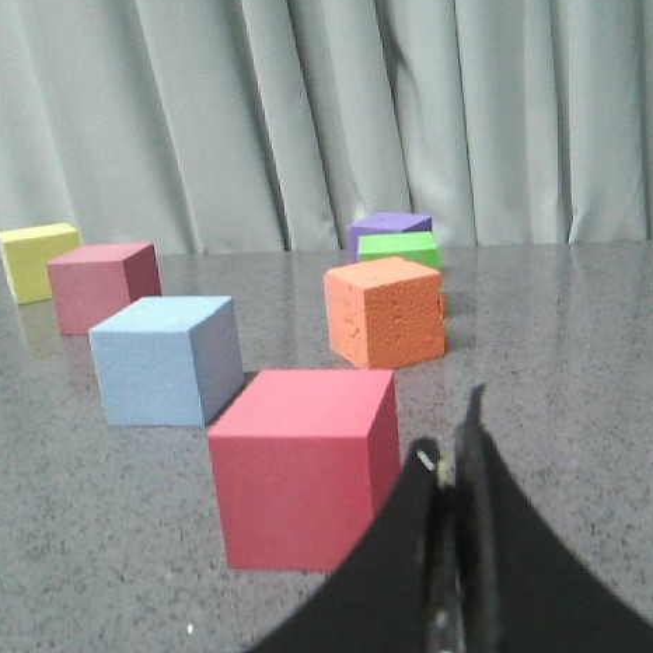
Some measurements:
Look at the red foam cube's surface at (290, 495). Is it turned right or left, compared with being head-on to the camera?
left

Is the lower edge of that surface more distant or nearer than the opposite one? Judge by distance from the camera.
more distant

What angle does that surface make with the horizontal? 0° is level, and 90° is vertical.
89 degrees

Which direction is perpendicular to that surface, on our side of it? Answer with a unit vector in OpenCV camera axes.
[-0.26, 0.33, -0.91]

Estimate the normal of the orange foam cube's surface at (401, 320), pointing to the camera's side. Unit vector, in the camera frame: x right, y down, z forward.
[0.36, 0.28, -0.89]

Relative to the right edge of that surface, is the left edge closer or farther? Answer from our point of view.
closer

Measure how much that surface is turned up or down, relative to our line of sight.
18 degrees down

